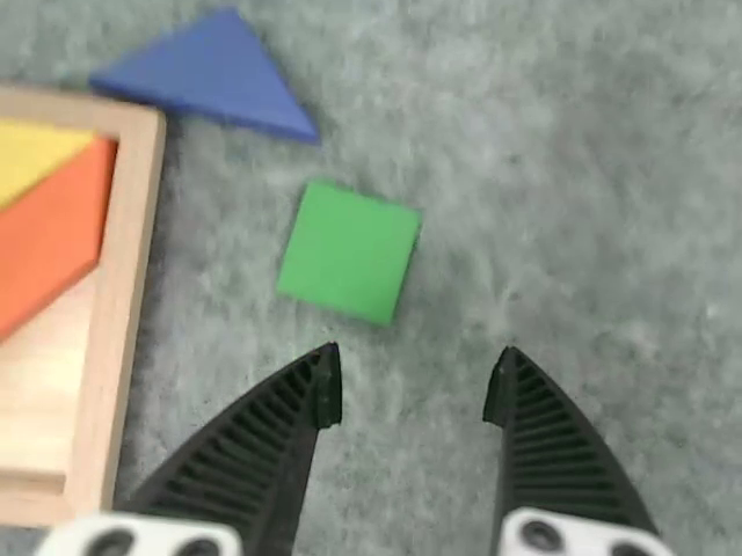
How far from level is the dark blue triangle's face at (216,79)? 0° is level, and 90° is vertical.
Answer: 1 deg.
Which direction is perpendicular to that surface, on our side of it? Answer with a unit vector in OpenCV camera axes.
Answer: [0.10, -0.07, -0.99]
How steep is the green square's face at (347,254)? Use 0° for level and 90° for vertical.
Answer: 3 deg.
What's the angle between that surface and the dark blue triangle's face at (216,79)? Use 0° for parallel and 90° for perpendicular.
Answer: 2 deg.
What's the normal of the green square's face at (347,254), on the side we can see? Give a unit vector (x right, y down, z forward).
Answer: [0.12, -0.09, -0.99]
